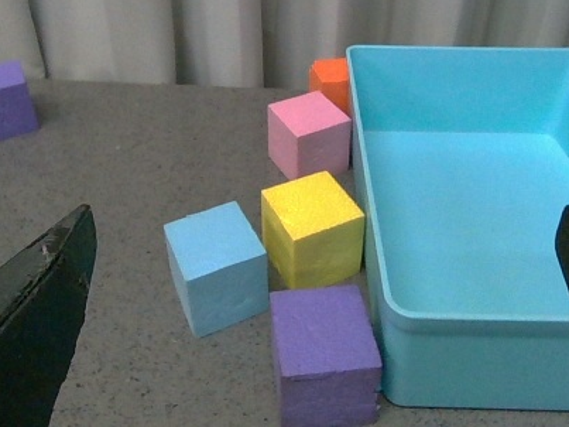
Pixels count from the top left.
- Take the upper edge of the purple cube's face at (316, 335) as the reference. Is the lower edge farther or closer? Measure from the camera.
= Closer.
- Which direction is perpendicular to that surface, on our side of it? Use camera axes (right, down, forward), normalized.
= [0.01, -0.74, -0.67]
